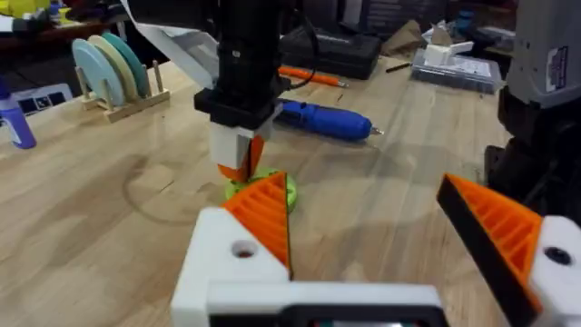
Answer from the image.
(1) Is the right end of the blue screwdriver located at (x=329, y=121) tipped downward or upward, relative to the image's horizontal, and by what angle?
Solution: 13 degrees down
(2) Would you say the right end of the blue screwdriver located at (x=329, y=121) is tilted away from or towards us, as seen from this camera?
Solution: towards
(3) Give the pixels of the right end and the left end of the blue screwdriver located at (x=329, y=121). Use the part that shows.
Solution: (x=382, y=134) and (x=277, y=109)
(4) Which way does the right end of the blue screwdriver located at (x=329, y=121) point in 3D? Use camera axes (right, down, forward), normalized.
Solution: [0.93, 0.26, -0.27]
